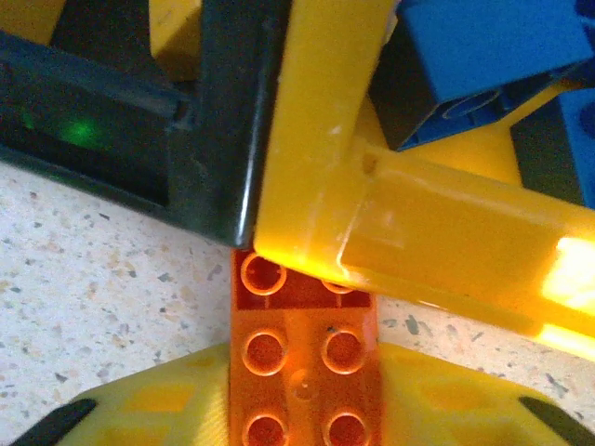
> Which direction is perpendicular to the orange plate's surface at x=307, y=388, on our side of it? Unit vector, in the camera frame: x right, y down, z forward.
x=0.01, y=-0.15, z=-0.99
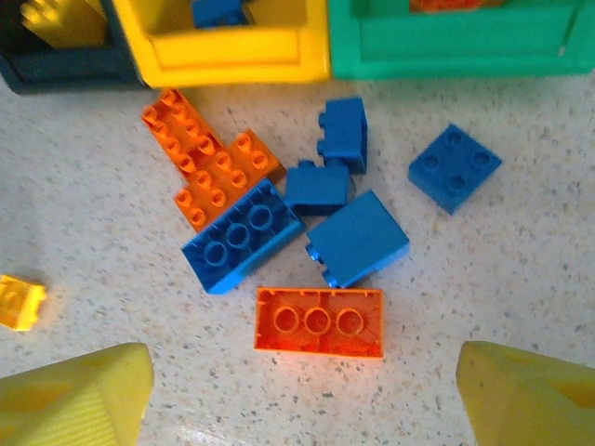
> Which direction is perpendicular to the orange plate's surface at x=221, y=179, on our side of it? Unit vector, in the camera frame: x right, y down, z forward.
x=-0.29, y=-0.24, z=-0.93
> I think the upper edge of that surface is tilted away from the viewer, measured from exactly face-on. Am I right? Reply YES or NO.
YES
